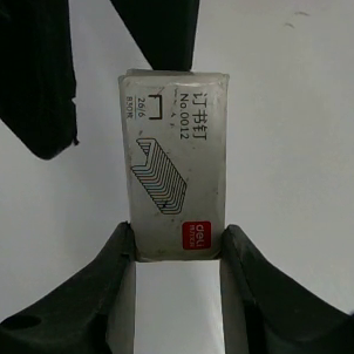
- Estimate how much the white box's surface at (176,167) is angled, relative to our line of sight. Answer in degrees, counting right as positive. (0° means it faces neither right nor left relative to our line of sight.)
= 0
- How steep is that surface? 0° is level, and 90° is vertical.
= 26°
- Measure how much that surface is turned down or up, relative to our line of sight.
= Down by 10°
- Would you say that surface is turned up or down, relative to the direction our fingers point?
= Up
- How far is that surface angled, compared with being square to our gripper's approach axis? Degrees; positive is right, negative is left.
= 2
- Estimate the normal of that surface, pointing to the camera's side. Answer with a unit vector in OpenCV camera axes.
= x=0.00, y=0.20, z=-0.98
